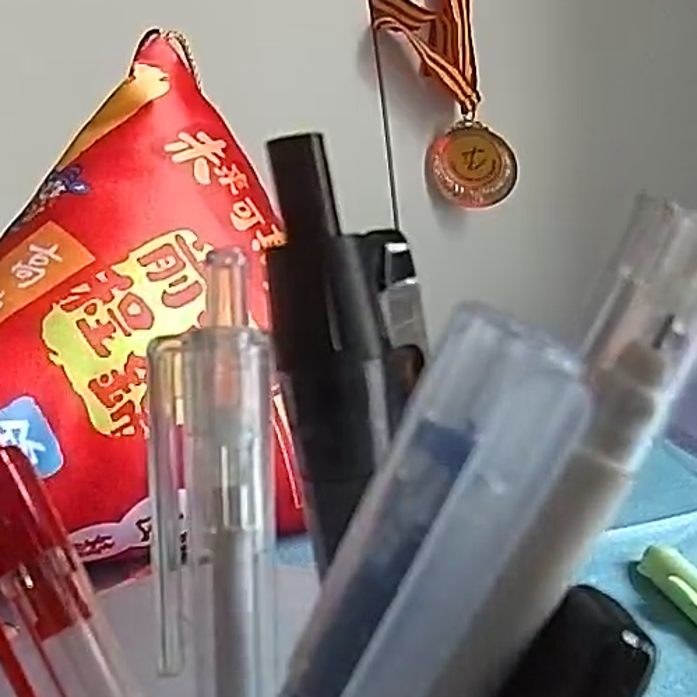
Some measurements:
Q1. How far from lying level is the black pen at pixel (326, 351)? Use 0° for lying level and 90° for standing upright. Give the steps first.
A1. Ends: upper (300, 134); lower (347, 571)
Axis, lower to upper (right, down, forward): [-0.09, -1.00, -0.02]
Up: [-0.06, -0.96, -0.27]
Result: 76°.

